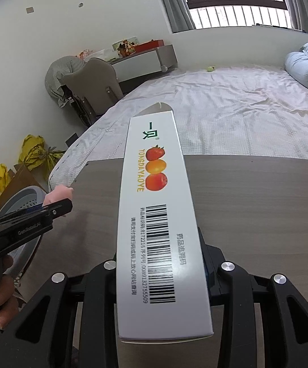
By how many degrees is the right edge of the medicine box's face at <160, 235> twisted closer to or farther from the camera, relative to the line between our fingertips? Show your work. Normal (right, down, forward): [-0.16, -0.61, -0.77]
Line between the fingertips: [1.00, 0.00, -0.08]
Result: 6° closer to the camera
